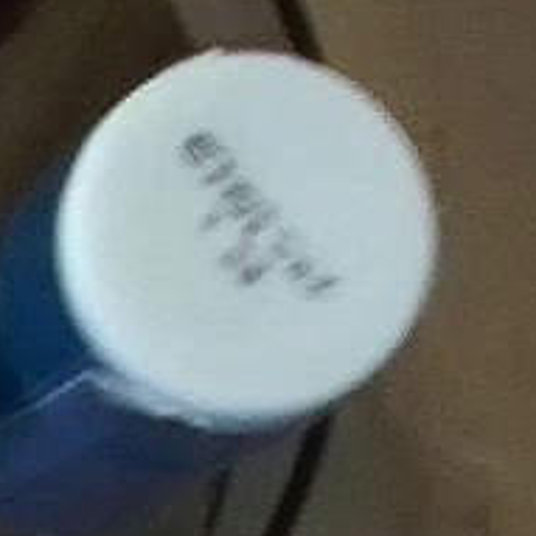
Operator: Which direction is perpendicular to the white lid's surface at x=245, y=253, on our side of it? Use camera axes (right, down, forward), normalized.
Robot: x=0.38, y=-0.32, z=-0.87
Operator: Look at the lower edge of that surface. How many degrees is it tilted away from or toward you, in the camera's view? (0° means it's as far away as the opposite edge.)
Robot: toward me by 20 degrees
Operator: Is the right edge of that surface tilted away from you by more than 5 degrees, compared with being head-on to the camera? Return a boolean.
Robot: true
